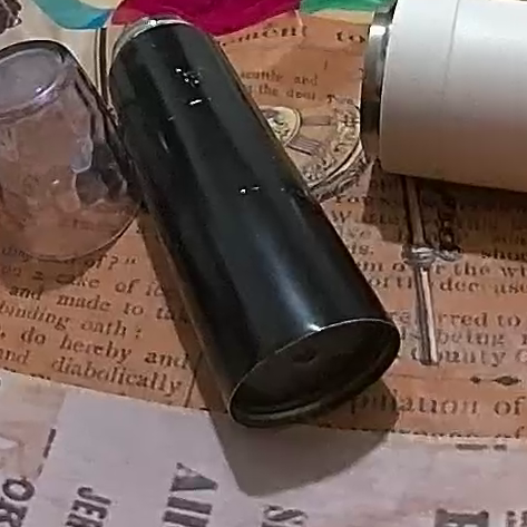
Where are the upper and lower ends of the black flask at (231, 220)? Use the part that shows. (136, 27) and (329, 410)
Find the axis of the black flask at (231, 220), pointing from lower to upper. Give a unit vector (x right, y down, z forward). x=-0.37, y=-0.72, z=0.58
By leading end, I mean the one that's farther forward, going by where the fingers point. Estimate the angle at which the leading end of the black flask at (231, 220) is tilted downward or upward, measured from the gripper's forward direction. up by 25°
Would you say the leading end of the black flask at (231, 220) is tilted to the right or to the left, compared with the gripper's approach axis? left
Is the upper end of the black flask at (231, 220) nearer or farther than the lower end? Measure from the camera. farther
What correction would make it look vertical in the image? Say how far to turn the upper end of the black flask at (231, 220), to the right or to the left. turn it right by 27°
